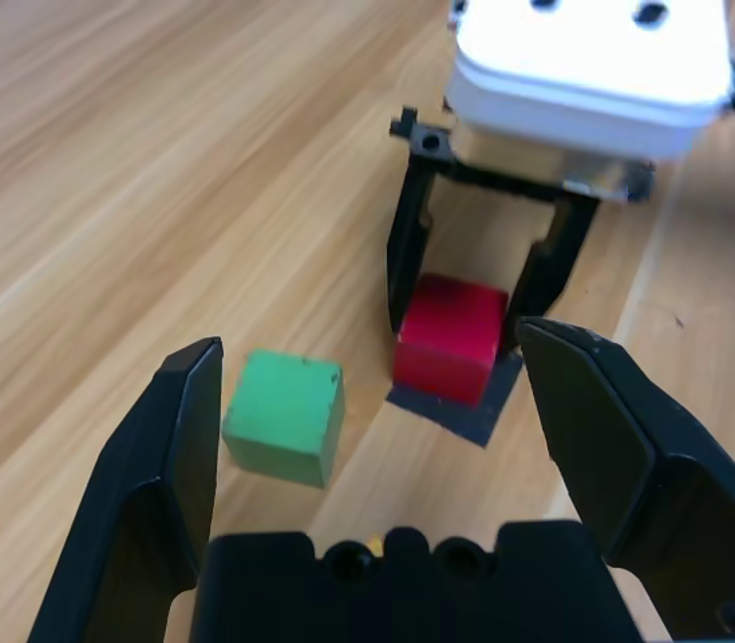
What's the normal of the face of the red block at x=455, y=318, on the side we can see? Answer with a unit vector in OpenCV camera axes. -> (0.00, -0.56, -0.83)
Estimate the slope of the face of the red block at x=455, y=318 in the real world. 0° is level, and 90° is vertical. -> 2°.
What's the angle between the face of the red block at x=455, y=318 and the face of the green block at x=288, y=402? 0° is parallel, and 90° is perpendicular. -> 2°.
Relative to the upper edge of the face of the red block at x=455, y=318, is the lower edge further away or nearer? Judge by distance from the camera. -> Nearer.
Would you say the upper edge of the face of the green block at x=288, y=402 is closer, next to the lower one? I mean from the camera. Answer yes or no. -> No.
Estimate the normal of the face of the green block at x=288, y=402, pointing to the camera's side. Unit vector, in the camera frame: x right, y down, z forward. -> (0.00, -0.54, -0.84)
